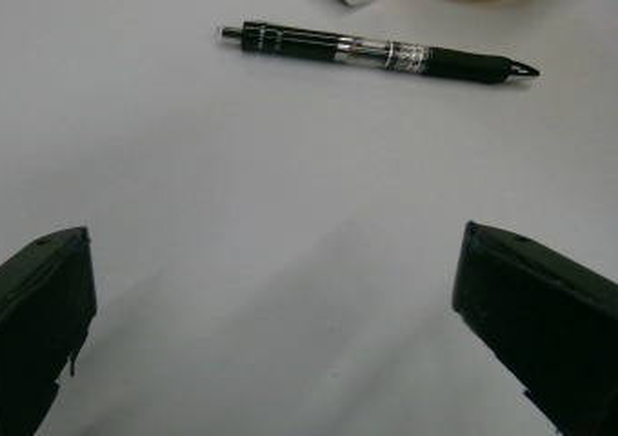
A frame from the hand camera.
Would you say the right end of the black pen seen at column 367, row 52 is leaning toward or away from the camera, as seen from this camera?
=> Away.
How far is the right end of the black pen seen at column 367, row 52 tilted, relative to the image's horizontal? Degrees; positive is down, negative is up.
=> 8
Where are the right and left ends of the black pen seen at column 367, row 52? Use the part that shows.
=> column 538, row 77 and column 222, row 32
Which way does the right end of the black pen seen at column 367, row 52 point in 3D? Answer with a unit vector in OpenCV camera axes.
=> (0.97, 0.12, 0.21)
